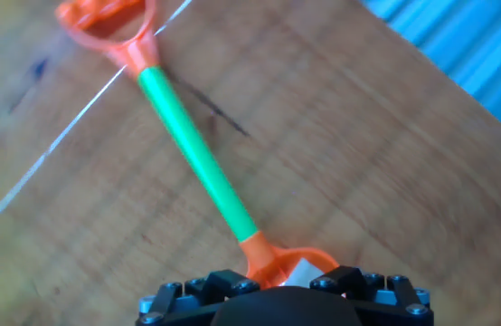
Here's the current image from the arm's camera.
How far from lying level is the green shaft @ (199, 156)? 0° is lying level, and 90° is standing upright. 1 degree
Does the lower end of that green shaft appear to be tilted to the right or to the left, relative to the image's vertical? right
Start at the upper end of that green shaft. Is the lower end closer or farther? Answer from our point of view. closer
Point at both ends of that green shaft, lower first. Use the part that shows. (249, 237) and (145, 69)
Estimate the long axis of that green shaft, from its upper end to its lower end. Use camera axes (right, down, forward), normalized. [0.53, 0.85, -0.08]
